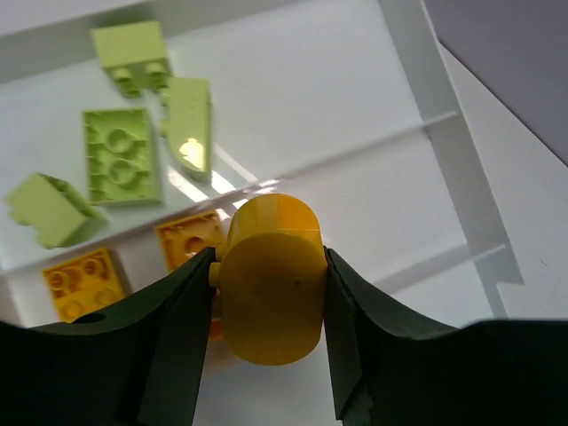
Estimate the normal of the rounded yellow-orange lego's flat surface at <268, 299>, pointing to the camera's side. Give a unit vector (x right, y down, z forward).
[0.03, 0.34, -0.94]

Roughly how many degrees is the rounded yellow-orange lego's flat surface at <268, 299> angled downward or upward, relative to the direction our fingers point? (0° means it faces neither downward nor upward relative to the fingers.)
Upward by 30 degrees.

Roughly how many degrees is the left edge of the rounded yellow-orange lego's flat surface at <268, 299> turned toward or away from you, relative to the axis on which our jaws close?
Toward me by 2 degrees.

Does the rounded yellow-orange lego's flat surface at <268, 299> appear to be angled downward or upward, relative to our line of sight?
Downward.

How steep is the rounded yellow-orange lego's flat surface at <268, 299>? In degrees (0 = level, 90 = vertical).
24 degrees.

